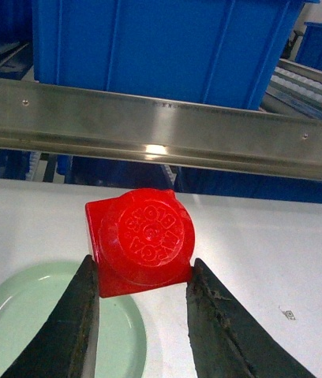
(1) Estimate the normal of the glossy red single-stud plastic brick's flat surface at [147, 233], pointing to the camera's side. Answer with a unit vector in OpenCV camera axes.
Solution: x=0.21, y=-0.45, z=-0.87
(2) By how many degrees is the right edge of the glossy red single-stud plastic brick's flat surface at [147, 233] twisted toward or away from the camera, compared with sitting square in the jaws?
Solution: 5 deg away from the camera
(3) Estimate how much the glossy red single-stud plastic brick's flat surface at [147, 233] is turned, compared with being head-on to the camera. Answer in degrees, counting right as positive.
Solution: 11
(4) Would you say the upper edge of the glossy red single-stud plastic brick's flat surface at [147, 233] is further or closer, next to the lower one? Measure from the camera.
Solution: Further
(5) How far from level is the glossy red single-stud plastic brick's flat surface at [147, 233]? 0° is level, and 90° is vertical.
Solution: 24 deg
